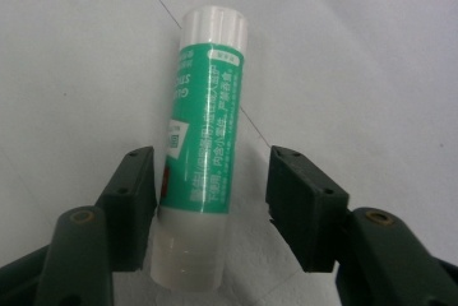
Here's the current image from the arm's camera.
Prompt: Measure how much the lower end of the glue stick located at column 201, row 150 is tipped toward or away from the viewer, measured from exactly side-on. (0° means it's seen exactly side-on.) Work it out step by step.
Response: Ends: lower column 185, row 291; upper column 218, row 6
Axis, upper to lower (right, down, forward): [-0.11, 0.99, -0.08]
Result: 6° toward

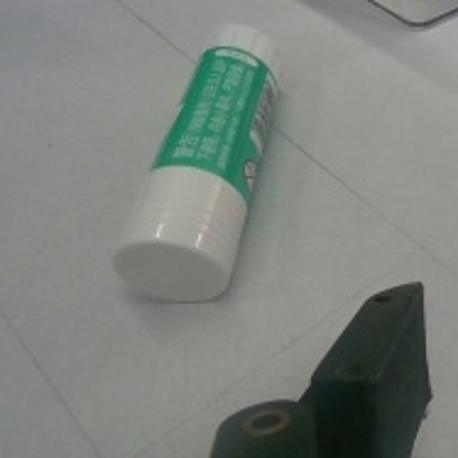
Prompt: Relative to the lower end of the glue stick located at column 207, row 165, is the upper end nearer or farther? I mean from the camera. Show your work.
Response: Ends: upper column 252, row 29; lower column 164, row 299
Axis, lower to upper (right, down, forward): [0.21, -0.78, 0.60]
Result: Farther

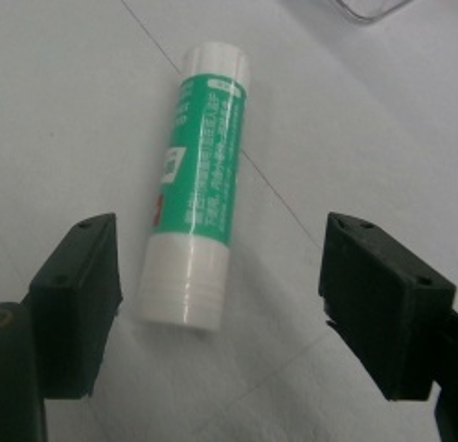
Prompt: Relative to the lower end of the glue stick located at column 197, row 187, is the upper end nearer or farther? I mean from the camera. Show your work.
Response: Ends: upper column 217, row 42; lower column 177, row 325
Axis, lower to upper (right, down, forward): [0.10, -0.94, 0.31]
Result: Farther

